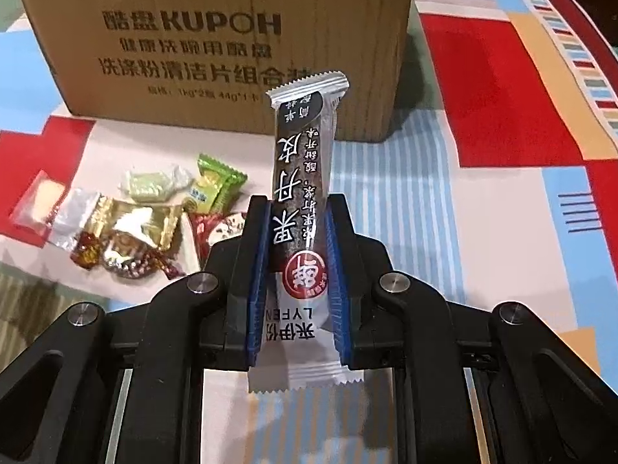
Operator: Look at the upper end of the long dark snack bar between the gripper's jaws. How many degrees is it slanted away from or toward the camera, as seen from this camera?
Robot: away from the camera by 23 degrees
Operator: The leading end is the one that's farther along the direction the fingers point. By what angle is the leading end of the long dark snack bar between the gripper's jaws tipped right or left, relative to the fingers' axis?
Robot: right by 2 degrees
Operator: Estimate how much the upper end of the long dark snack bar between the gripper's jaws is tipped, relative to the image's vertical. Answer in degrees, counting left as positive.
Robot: -1
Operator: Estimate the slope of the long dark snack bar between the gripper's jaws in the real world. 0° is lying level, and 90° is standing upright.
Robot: 8 degrees
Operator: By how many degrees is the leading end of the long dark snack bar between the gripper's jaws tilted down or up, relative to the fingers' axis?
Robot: up by 36 degrees
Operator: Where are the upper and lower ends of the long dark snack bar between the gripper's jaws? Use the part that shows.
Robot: (x=304, y=71) and (x=297, y=394)
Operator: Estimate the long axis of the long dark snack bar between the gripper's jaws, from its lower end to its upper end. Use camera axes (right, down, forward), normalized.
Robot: [0.01, -0.94, 0.34]
